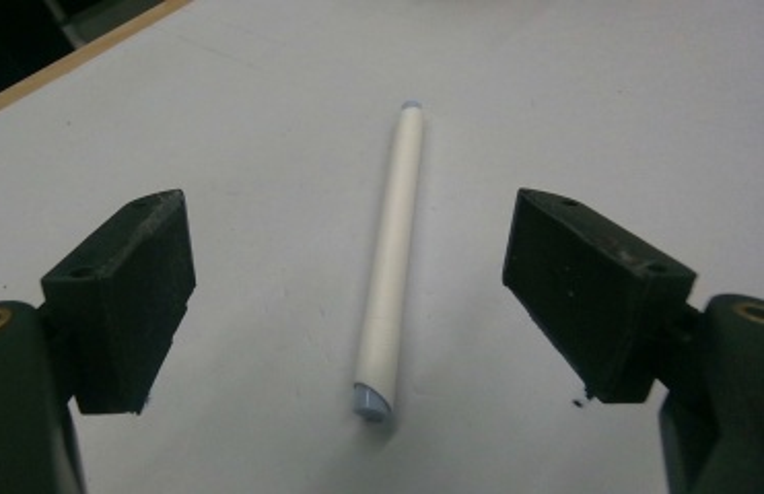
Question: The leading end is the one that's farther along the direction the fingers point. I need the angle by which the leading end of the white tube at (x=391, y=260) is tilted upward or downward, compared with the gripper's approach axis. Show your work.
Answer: Ends: upper (x=413, y=101); lower (x=370, y=420)
Axis, lower to upper (right, down, forward): [0.12, -0.79, 0.61]
Fingers: [-0.11, -0.30, 0.95]
Result: Upward by 36°

